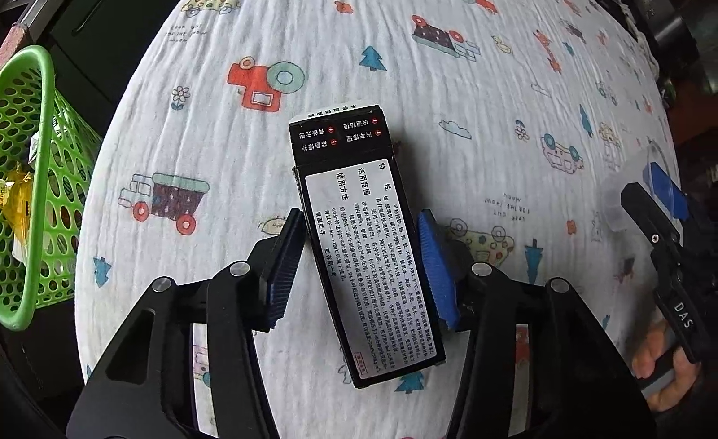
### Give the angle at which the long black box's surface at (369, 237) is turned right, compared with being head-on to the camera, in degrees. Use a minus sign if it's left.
8

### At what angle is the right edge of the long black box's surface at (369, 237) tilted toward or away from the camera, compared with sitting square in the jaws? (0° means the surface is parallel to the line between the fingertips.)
6° away.

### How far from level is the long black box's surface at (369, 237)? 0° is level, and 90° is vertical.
6°.

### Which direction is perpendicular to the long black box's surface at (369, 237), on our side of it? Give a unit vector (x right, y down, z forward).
x=0.10, y=0.00, z=-0.99

